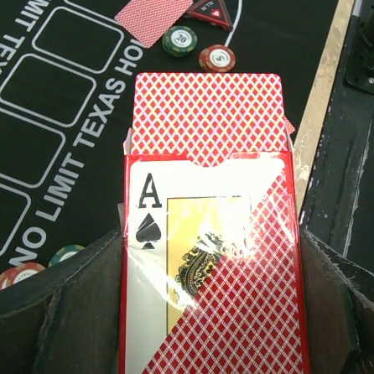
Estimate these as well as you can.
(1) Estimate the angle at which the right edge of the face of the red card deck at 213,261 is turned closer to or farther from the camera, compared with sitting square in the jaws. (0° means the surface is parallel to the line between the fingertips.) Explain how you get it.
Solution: Normal (right, down, forward): (-0.07, -0.26, -0.96)
Line between the fingertips: (0.99, 0.01, -0.11)
Result: farther by 2 degrees
